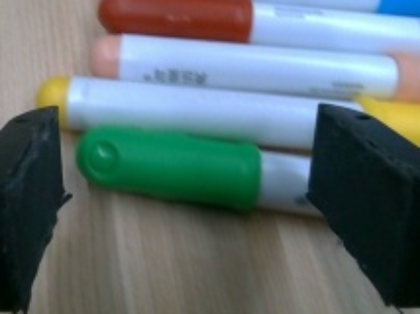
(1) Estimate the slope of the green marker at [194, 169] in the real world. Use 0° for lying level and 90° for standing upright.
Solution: 1°
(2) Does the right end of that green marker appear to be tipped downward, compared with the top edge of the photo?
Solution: yes
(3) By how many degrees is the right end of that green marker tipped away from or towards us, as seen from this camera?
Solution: 6° away
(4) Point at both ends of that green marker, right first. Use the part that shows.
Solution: [319, 190] and [77, 150]
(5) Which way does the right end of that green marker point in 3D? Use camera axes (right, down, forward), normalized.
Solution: x=0.98, y=0.15, z=0.13
